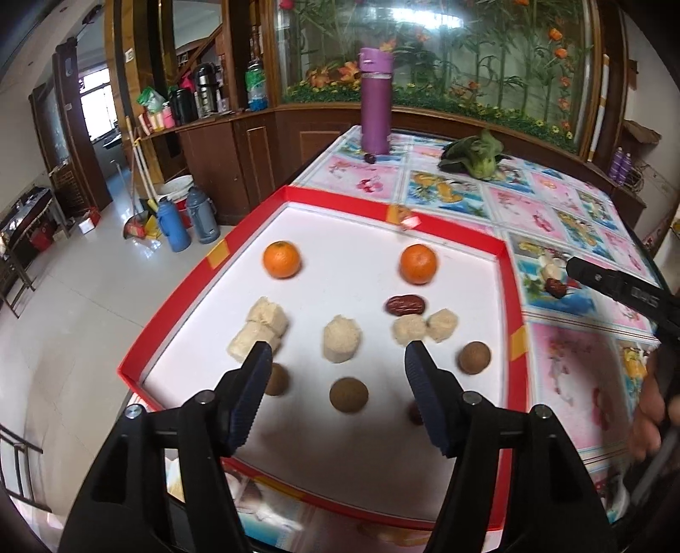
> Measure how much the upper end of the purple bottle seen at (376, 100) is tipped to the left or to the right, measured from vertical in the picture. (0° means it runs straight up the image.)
2° right
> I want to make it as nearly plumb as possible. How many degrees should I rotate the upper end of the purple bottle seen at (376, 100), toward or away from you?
0°
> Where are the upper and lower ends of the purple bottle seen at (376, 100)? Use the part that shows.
(377, 48) and (374, 154)
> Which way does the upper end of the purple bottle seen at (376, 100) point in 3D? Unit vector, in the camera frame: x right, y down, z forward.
(-0.01, -0.69, -0.72)
